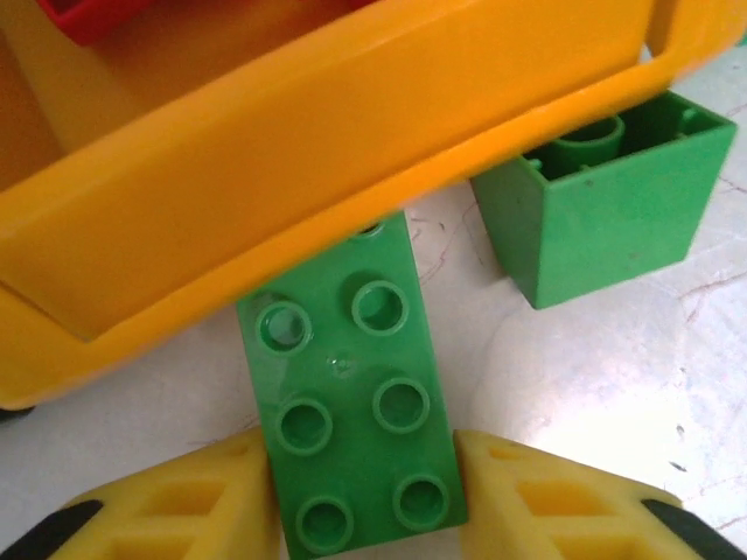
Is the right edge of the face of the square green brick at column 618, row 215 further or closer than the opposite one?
further
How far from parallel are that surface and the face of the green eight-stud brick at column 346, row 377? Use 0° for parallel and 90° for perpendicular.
43 degrees
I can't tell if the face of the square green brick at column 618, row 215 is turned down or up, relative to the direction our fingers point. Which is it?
down
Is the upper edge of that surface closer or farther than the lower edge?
closer
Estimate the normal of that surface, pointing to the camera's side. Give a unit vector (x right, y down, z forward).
[0.20, 0.66, -0.73]
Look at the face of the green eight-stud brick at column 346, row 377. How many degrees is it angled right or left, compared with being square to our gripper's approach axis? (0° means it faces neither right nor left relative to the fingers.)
right by 2 degrees
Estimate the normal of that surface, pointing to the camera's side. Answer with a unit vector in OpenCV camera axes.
[0.05, -0.01, -1.00]
